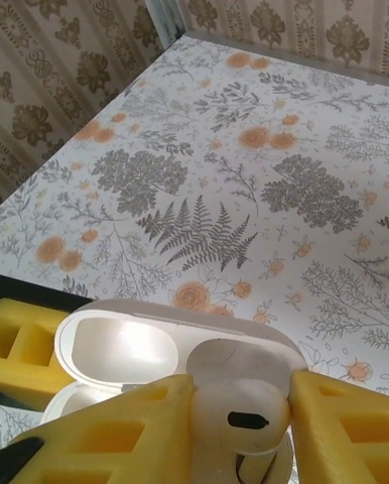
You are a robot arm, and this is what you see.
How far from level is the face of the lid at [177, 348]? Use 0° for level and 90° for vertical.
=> 51 degrees
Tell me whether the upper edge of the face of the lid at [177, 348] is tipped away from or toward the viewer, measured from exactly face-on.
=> toward
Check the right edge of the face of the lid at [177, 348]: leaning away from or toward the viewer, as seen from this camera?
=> toward
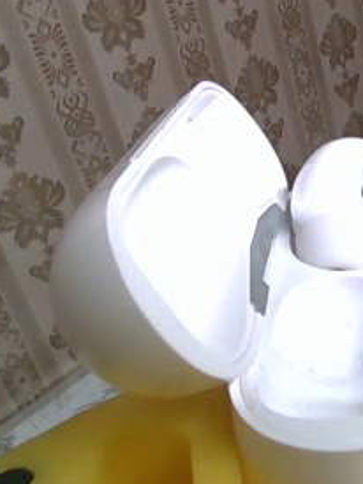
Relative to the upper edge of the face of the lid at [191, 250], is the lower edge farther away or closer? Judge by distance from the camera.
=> closer
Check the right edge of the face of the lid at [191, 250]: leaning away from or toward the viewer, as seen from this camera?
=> away
